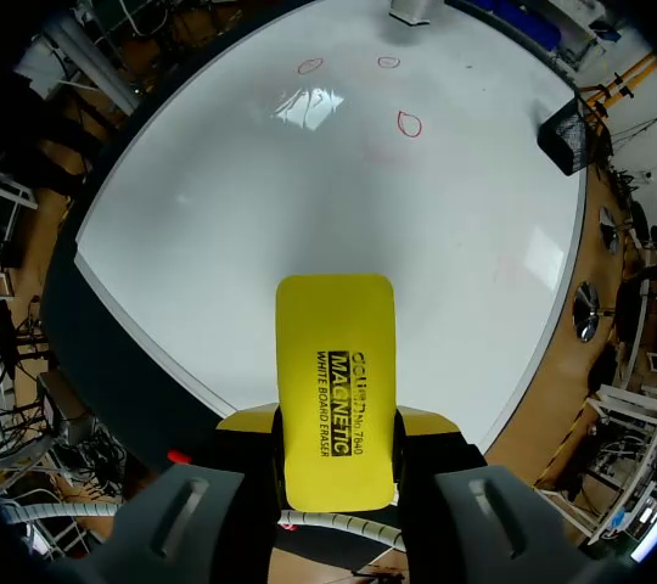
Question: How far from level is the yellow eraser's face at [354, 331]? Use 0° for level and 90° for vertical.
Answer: 17 degrees

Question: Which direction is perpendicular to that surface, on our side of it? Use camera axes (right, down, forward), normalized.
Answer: [0.02, -0.33, -0.94]

